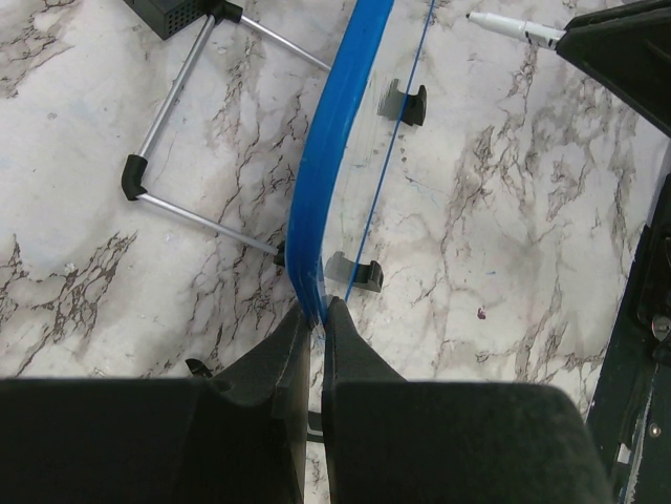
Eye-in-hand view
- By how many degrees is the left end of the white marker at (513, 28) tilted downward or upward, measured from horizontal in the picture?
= up by 15°
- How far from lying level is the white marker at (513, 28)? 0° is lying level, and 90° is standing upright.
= 25°
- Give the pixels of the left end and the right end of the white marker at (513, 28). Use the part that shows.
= (466, 15) and (561, 41)
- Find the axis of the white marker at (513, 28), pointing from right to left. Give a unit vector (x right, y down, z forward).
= [-0.93, -0.34, 0.15]
